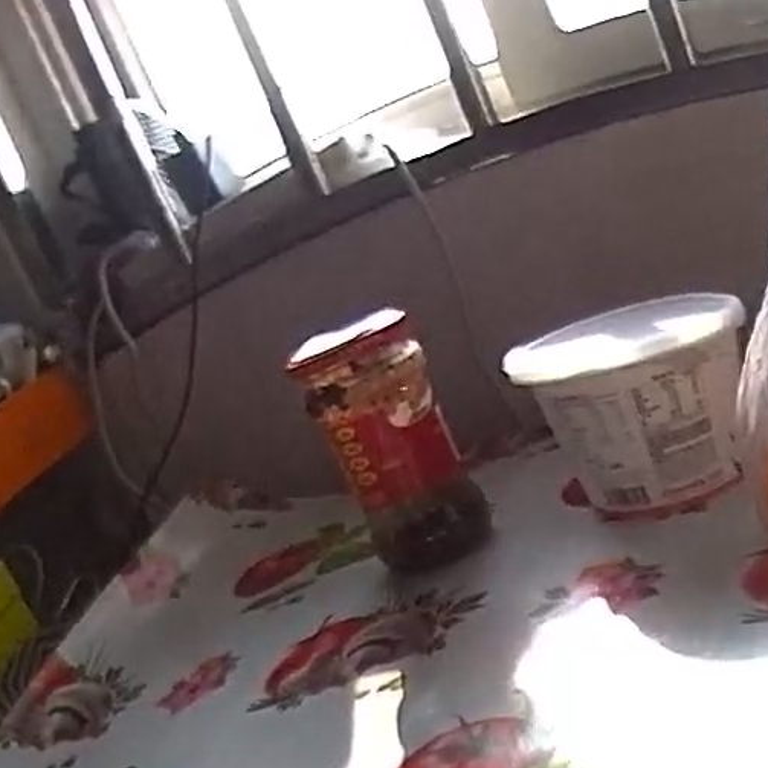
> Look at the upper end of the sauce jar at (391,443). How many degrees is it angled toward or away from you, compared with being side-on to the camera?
13° toward
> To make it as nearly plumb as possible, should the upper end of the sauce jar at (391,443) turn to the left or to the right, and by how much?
turn it 2° left
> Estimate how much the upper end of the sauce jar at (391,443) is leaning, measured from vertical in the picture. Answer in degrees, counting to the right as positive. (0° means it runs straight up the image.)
-23
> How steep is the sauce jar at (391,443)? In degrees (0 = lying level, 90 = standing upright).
88°
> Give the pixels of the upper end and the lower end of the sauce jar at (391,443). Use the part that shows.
(342,323) and (443,564)
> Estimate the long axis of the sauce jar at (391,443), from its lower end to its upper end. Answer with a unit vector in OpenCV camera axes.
(-0.38, -0.91, -0.17)
